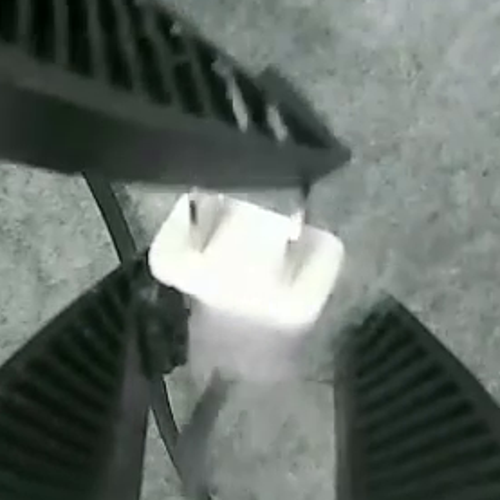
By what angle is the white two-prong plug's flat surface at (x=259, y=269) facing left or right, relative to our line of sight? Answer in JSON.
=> {"direction": "left", "degrees": 6}
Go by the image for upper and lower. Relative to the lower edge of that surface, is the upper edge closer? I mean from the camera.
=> no
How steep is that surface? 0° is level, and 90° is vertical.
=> 43 degrees
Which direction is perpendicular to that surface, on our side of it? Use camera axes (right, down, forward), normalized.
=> x=-0.12, y=-0.26, z=-0.96
